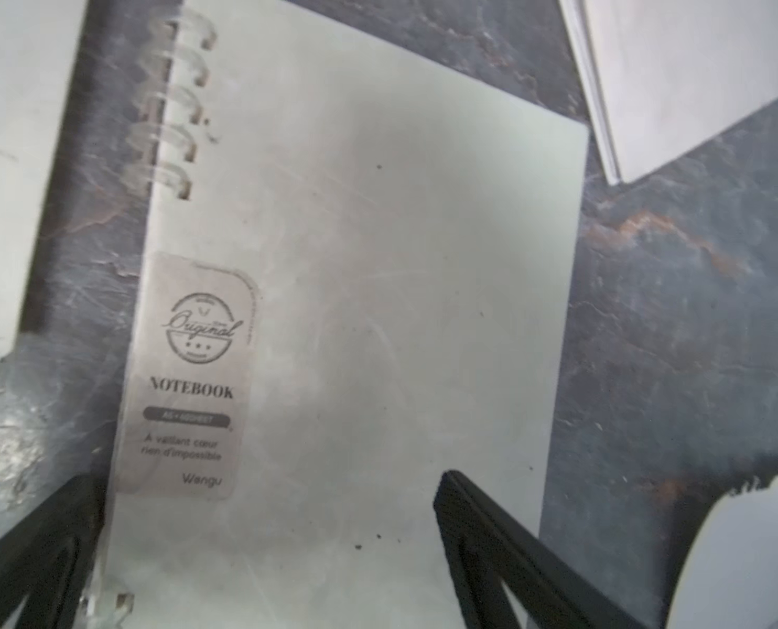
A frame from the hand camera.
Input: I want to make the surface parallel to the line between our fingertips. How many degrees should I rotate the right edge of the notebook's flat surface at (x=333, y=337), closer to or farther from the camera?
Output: turn it 15 degrees closer to the camera
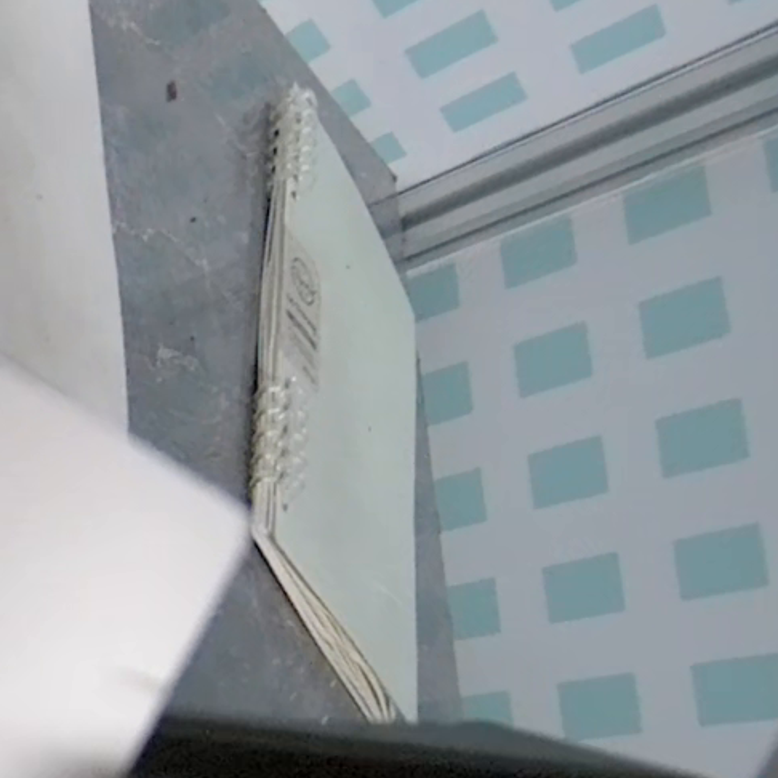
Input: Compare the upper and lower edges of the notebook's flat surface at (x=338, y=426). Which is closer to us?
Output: lower
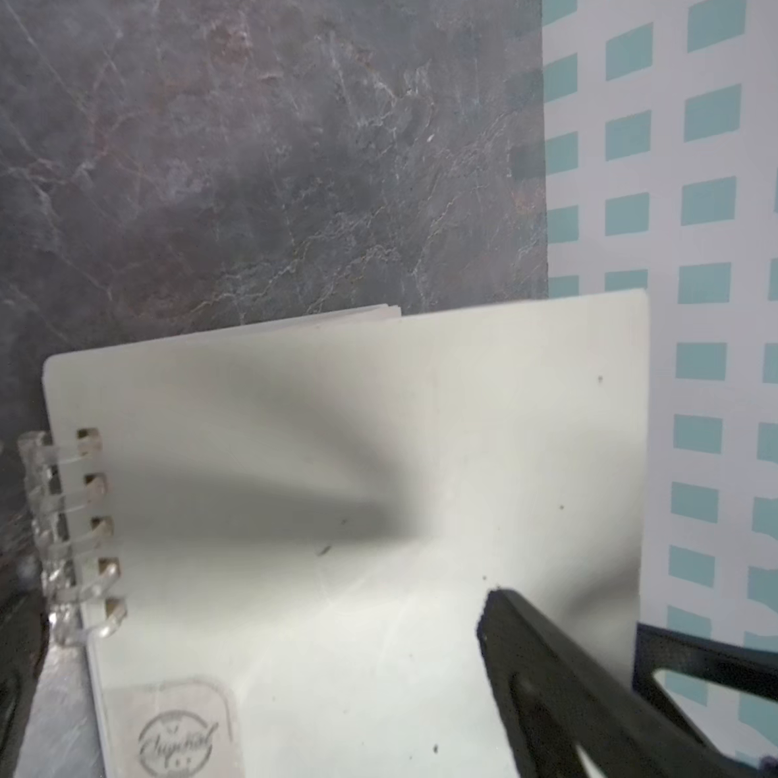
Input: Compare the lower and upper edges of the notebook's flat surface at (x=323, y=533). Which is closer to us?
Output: upper
